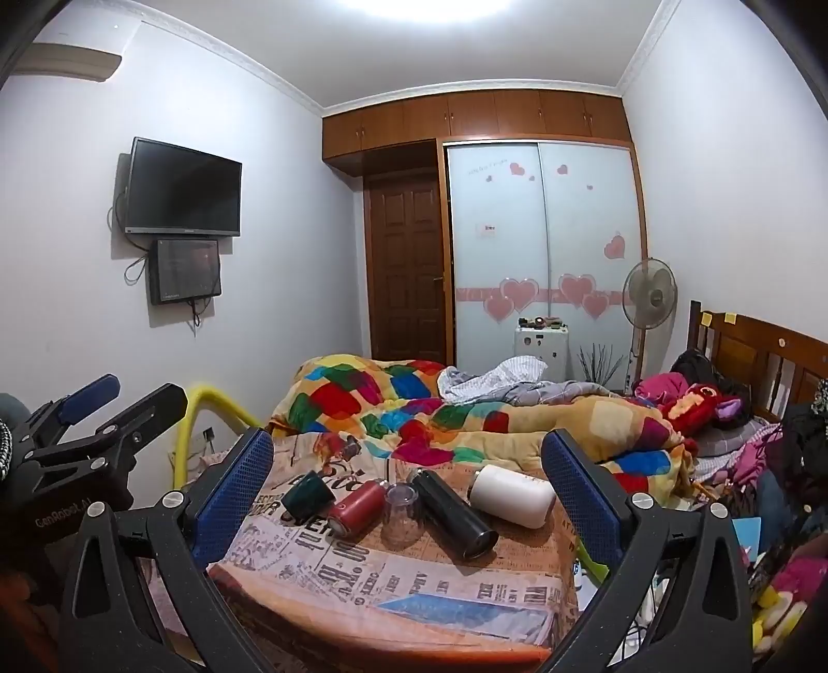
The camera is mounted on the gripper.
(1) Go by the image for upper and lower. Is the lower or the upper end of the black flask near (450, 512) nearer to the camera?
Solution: lower
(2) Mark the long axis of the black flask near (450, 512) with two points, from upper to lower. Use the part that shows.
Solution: (415, 470) and (486, 553)
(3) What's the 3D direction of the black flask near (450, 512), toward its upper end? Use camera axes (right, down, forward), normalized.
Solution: (-0.43, -0.23, 0.87)
